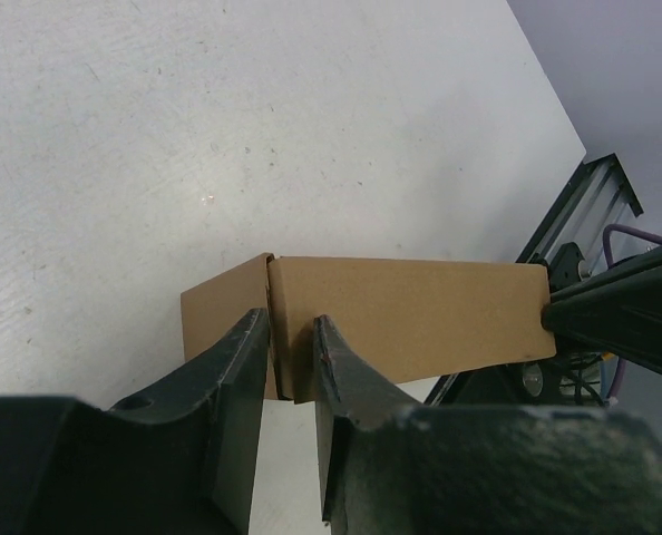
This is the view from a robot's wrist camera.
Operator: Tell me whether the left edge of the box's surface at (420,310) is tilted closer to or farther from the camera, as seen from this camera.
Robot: Closer.
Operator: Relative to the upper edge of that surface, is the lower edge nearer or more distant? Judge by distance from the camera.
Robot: Nearer.
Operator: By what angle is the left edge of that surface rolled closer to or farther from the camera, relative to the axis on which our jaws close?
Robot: 34° closer.
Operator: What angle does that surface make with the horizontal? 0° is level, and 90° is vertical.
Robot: 0°.
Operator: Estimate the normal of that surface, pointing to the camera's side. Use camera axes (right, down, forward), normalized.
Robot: (0.60, -0.21, -0.77)
